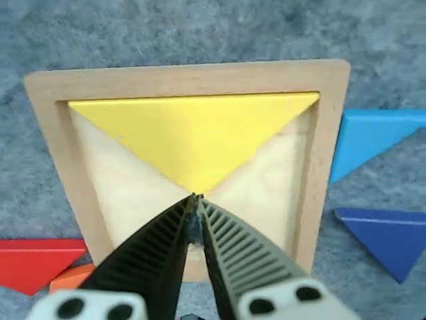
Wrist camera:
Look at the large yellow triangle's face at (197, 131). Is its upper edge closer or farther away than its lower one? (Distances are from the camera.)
Closer.

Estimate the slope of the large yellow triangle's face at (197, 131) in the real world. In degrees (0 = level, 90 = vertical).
0 degrees.

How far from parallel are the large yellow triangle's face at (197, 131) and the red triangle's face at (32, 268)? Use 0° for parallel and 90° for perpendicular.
3 degrees.

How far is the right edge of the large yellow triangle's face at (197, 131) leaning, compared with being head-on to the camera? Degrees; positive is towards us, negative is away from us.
6

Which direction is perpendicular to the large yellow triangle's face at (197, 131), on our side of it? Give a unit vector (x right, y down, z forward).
[-0.05, 0.53, -0.85]

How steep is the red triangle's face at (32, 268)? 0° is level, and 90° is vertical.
3 degrees.

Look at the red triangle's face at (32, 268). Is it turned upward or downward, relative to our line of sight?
Down.

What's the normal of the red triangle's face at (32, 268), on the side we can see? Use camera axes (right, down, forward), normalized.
[-0.01, 0.56, -0.83]

